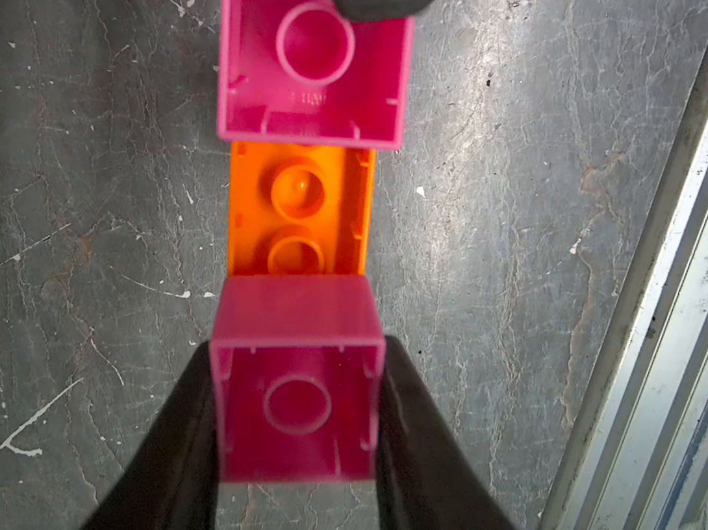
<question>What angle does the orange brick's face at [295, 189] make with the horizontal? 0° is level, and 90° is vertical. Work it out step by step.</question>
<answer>Normal (right, down, forward): x=0.09, y=0.45, z=-0.89
Up: x=0.12, y=0.46, z=-0.88
Result: 2°</answer>
